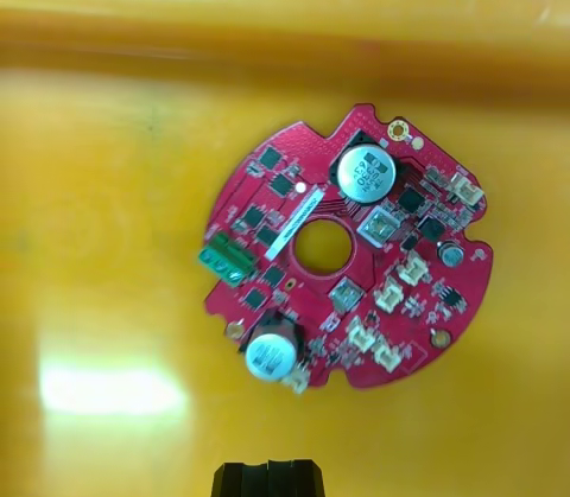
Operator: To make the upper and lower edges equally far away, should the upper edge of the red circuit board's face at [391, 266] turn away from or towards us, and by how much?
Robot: Turn it away from us by 21 deg.
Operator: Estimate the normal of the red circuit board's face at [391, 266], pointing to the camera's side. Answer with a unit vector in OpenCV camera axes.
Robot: (-0.01, 0.31, -0.95)
